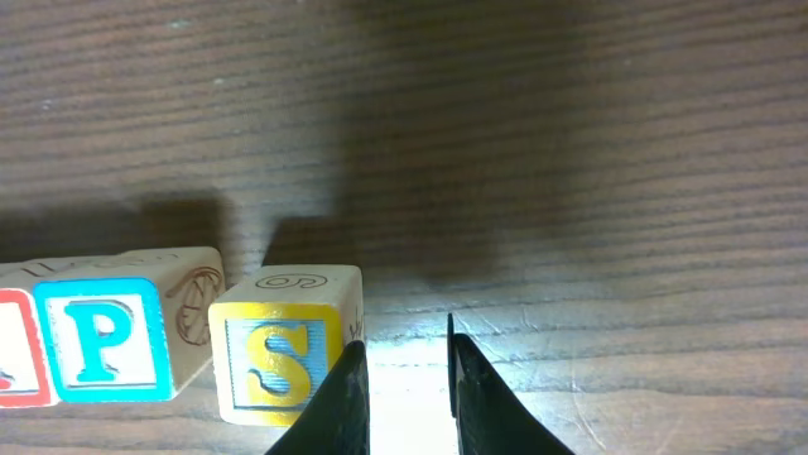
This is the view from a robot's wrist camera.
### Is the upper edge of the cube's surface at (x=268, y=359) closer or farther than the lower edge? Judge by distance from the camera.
closer

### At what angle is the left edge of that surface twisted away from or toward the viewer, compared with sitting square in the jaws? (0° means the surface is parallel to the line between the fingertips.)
away from the viewer by 4 degrees

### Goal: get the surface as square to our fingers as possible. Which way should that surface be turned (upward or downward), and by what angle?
turn it downward by 16 degrees

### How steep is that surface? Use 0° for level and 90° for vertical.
2 degrees

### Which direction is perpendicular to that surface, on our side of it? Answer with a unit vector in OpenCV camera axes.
x=-0.06, y=0.14, z=-0.99

